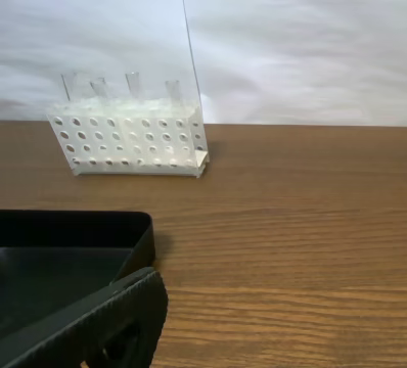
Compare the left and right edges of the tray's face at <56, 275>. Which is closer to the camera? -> right
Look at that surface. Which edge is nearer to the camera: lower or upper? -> lower
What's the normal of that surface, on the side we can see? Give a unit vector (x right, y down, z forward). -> [-0.16, -0.83, -0.53]
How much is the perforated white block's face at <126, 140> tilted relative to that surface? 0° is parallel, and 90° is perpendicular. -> 88°
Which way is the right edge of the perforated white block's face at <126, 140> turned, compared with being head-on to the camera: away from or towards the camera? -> towards
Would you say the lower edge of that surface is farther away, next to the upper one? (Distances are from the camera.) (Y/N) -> Y
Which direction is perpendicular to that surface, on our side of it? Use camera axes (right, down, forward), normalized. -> [-0.30, 0.52, -0.80]
